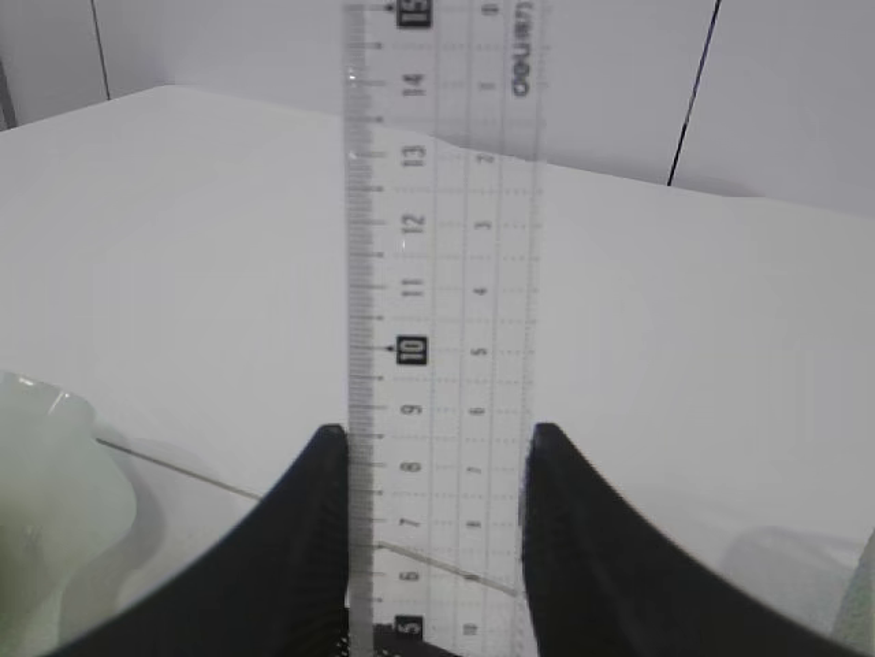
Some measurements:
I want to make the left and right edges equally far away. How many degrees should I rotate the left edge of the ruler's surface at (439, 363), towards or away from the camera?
0 degrees
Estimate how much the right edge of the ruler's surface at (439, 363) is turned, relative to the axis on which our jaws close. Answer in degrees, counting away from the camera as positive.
-2
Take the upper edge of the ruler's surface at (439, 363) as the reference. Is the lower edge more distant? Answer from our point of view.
yes
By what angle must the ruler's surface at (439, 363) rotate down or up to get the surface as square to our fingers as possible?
turn it down by 13 degrees
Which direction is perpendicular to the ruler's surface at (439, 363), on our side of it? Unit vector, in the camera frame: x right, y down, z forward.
x=0.00, y=0.24, z=-0.97
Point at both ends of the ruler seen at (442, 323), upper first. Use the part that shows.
(445, 0) and (439, 656)
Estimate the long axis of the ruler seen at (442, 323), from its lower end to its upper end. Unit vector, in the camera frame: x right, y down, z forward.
x=0.01, y=-0.97, z=-0.23
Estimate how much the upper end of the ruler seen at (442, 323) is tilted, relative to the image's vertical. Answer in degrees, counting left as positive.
-1
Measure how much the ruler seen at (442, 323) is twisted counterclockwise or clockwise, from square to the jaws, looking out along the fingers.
0 degrees
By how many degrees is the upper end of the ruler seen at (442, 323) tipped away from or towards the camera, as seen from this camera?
towards by 16 degrees
